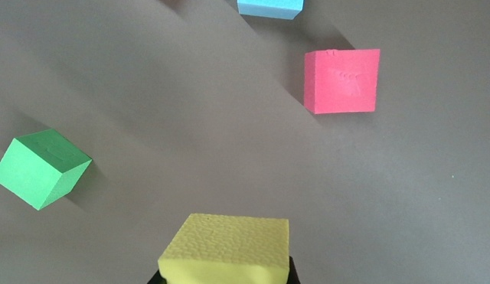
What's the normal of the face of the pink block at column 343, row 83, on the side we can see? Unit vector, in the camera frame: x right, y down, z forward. (-0.03, 0.23, -0.97)
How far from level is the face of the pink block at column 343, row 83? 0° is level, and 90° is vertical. 1°
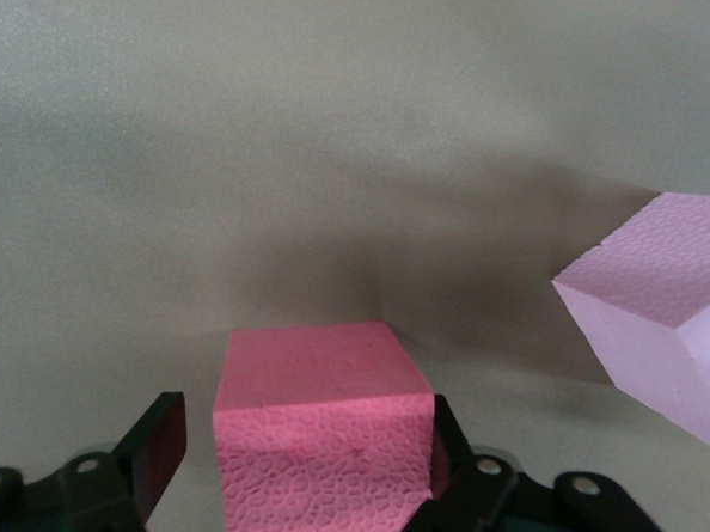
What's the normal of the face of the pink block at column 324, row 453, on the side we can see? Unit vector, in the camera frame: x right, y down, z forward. (0.20, 0.16, -0.97)
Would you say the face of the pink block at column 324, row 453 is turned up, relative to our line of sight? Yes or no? no
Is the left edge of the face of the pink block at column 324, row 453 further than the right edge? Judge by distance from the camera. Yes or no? no
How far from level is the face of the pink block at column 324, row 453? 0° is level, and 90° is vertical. 3°
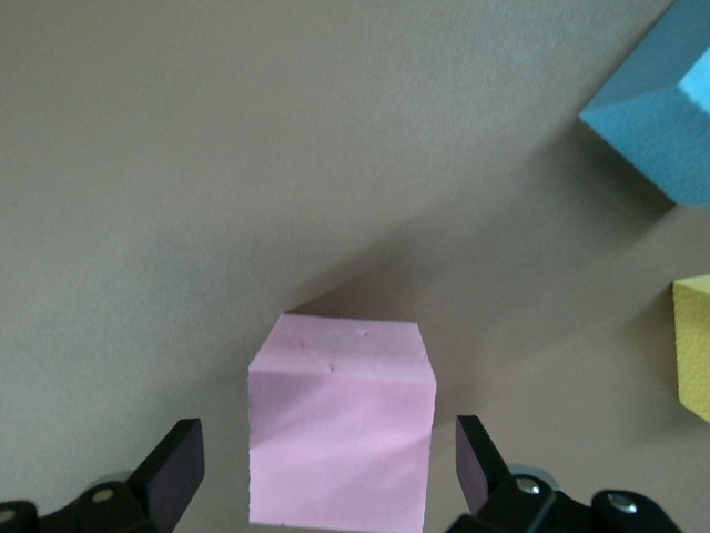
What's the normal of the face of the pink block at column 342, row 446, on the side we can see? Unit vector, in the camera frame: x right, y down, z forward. (-0.05, 0.17, -0.98)
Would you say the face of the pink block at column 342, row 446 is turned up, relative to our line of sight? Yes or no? no
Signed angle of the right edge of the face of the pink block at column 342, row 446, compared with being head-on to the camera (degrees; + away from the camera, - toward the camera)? -5
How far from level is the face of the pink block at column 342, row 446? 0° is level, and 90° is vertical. 2°
